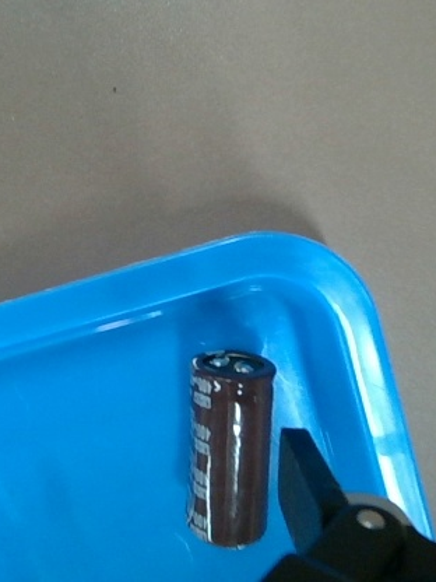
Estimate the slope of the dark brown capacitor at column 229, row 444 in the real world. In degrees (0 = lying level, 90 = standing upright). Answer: 3 degrees.
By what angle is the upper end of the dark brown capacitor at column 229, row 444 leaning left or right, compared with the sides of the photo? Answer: 1 degree right.
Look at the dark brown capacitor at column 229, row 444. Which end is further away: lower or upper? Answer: Lower.
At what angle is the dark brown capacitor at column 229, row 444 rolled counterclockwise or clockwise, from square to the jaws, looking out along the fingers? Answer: 0 degrees.
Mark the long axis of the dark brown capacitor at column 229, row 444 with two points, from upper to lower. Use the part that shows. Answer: column 229, row 351 and column 228, row 546
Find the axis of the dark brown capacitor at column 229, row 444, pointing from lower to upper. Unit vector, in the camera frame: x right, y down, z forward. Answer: (0.01, -0.97, -0.24)
